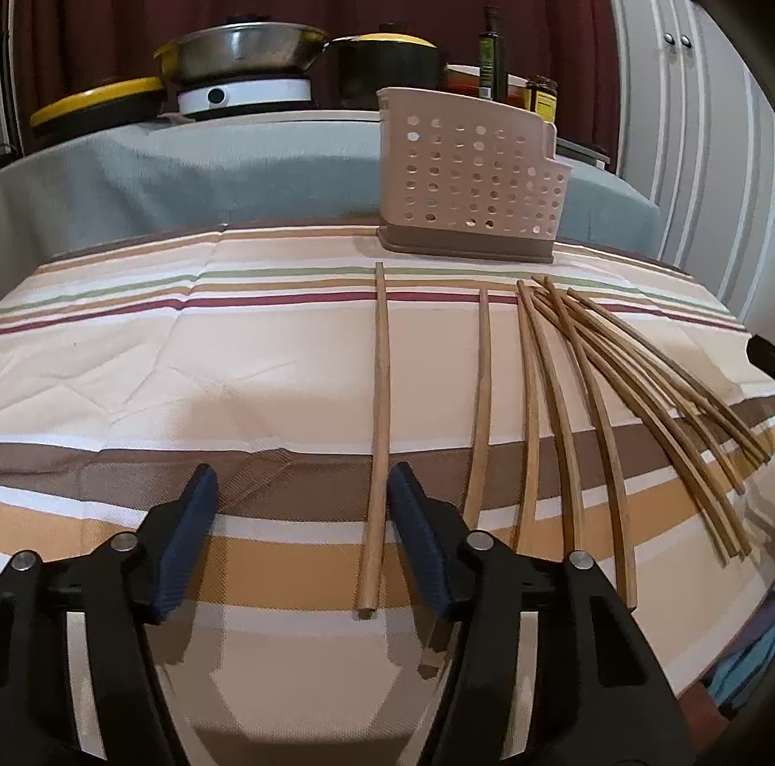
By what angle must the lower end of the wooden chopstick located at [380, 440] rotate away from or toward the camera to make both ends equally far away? turn it away from the camera by 52°
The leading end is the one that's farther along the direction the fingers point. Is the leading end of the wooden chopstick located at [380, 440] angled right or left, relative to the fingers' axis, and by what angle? right by 11°
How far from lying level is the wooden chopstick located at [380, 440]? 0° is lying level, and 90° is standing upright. 0°
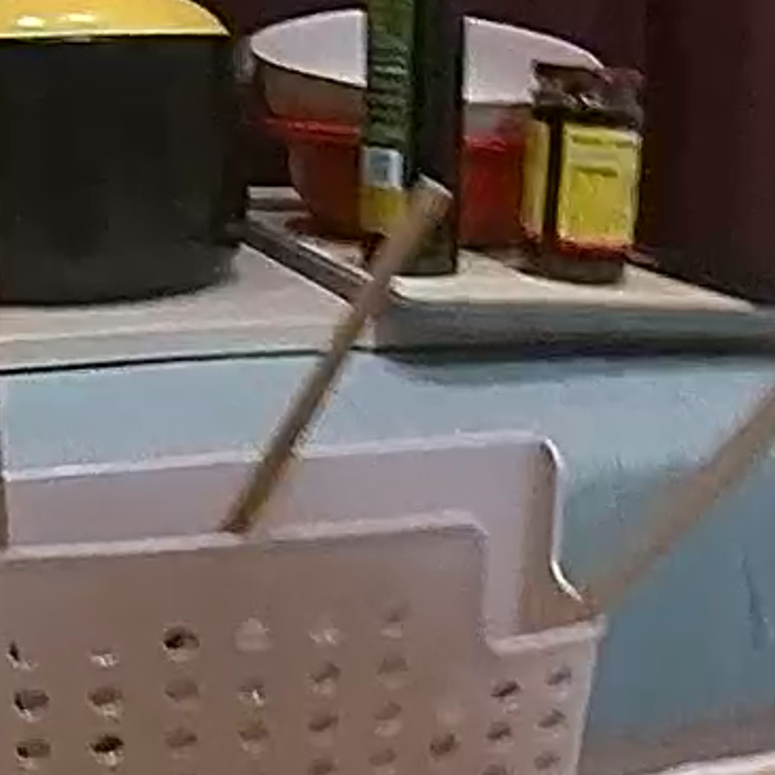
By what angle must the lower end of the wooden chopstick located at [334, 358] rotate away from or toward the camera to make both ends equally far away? turn it toward the camera by 10°
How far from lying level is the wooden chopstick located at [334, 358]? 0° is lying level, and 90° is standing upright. 62°
